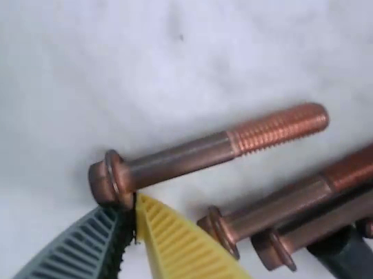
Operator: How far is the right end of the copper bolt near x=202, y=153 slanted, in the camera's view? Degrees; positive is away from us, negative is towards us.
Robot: 5
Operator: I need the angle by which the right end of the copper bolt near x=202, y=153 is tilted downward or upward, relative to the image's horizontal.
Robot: upward by 18°
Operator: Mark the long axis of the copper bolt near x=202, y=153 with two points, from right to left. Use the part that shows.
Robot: x=326, y=112 and x=91, y=189
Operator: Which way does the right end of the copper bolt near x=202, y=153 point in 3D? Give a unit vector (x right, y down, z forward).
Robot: [0.95, -0.32, 0.05]
